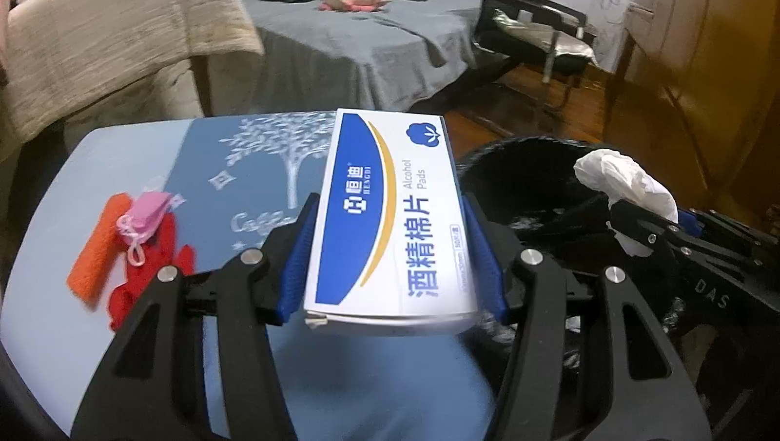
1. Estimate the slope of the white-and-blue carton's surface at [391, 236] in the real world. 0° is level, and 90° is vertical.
7 deg.
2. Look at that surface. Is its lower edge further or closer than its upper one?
Closer.
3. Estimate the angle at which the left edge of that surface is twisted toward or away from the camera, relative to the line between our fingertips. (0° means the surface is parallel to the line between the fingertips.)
Toward by 6 deg.
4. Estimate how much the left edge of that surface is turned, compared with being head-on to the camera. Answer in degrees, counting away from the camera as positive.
-7
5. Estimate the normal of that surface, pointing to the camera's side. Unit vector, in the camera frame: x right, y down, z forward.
(0.11, -0.52, -0.85)
